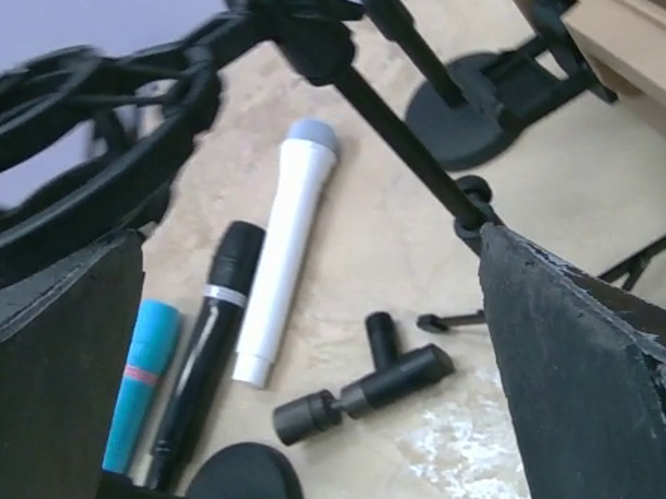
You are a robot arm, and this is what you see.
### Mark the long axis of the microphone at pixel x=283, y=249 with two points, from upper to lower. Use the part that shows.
x=318, y=120 and x=246, y=384

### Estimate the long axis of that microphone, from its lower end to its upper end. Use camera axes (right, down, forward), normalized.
[0.22, -0.93, 0.29]

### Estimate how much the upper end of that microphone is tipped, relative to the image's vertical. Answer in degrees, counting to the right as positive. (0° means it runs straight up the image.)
15

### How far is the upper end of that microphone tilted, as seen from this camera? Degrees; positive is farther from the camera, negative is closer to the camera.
16

